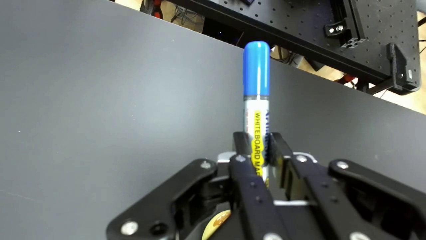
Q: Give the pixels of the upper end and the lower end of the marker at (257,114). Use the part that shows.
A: (255,41) and (260,186)
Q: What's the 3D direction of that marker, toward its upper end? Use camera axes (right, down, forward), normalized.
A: [-0.02, -1.00, 0.08]
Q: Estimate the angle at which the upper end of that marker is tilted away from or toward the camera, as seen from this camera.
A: away by 6°
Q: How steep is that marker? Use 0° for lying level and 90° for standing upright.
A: 12°
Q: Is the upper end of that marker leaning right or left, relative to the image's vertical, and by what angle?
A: left by 2°
